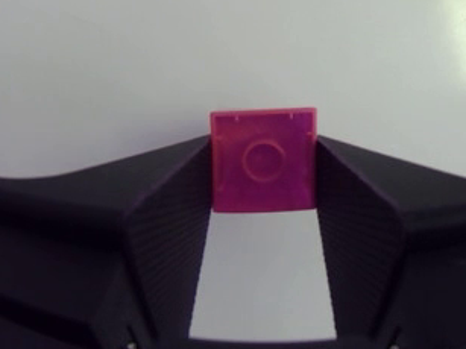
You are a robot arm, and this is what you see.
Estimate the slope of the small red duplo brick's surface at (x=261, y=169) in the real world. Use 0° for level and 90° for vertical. 5°.
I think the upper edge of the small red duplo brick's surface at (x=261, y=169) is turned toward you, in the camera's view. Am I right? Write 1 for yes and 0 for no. 1
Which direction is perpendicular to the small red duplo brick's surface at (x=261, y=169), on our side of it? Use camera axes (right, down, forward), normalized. [-0.09, 0.28, -0.95]
